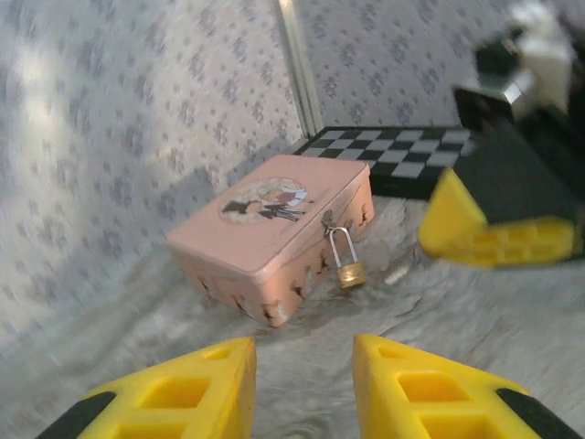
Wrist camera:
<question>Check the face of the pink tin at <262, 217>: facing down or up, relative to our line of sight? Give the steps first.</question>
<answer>Normal (right, down, forward): [-0.24, -0.81, -0.54]
Result: Up.</answer>
